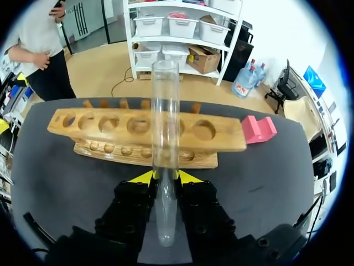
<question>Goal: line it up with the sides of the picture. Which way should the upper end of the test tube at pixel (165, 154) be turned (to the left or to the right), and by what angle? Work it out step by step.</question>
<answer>Ends: upper (166, 60); lower (166, 246)
Result: 0 degrees</answer>
